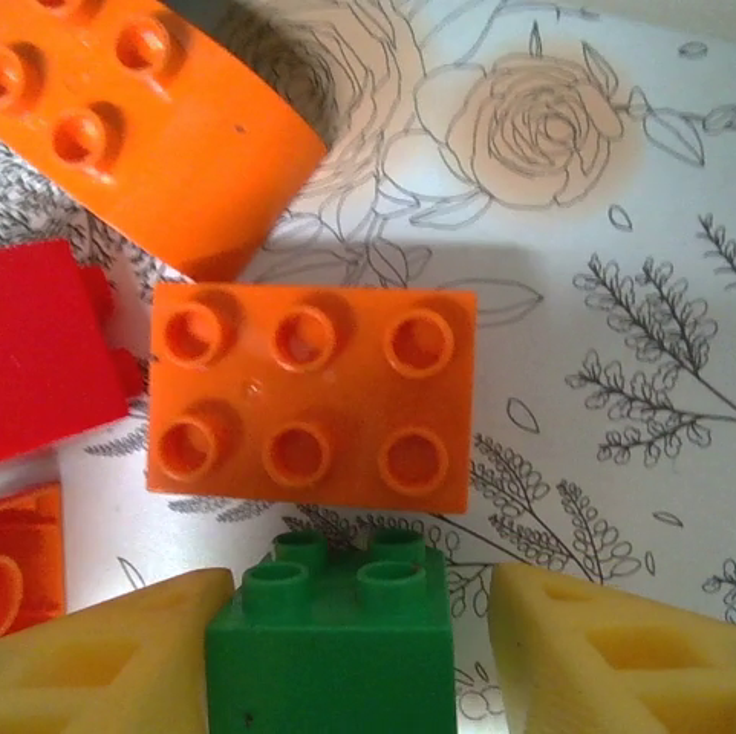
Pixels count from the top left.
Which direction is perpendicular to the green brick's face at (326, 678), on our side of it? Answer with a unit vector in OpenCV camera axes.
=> (-0.06, -0.01, -1.00)
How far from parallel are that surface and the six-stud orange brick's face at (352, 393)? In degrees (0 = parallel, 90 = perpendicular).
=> 1 degree
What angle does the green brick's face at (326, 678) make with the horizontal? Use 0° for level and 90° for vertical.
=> 2 degrees
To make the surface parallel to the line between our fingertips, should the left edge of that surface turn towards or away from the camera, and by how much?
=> Turn it towards the camera by 5 degrees
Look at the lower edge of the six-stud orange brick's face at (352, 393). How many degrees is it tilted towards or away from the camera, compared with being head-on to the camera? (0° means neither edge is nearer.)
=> Away by 3 degrees
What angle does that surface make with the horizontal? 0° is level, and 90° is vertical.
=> 1 degree
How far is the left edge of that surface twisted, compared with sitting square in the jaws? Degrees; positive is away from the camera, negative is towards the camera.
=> 6
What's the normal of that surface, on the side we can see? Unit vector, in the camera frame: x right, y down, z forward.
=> (-0.08, 0.00, -1.00)
